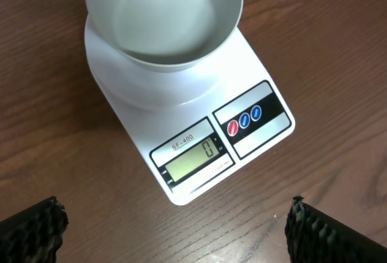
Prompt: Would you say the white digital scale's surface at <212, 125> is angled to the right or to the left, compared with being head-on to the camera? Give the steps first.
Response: Normal (right, down, forward): (0.18, -0.05, -0.98)
Result: right

